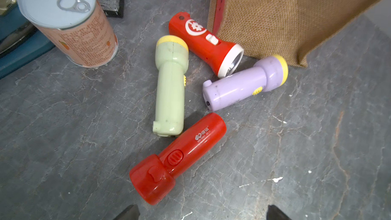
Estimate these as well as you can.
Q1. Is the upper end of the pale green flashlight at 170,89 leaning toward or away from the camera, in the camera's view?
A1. away from the camera

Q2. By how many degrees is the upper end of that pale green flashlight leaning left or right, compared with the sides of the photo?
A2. 2° right

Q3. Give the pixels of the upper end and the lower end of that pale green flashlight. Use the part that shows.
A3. 172,35 and 168,136

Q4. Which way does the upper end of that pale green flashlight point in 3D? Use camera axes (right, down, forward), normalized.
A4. [0.01, -0.96, 0.28]

